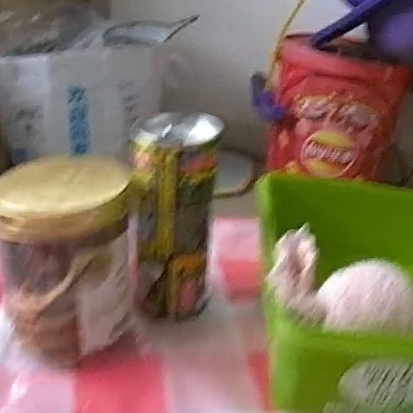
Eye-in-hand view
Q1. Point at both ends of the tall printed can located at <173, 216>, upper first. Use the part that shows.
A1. <178, 112> and <170, 321>

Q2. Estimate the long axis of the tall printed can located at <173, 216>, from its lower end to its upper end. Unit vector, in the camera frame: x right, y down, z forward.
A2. (0.06, -0.90, -0.42)

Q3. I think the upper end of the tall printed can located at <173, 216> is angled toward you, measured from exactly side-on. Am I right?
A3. yep

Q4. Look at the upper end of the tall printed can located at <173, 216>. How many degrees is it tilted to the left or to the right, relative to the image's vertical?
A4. 2 deg right

